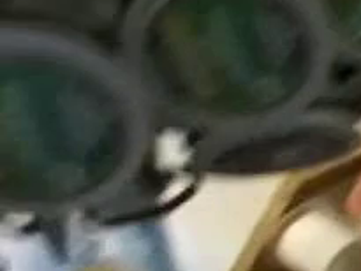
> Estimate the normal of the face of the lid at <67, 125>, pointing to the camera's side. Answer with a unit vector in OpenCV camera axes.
(0.23, 0.35, -0.91)
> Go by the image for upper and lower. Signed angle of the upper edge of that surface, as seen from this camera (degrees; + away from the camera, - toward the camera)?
-21
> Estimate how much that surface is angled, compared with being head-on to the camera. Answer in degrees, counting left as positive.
-11
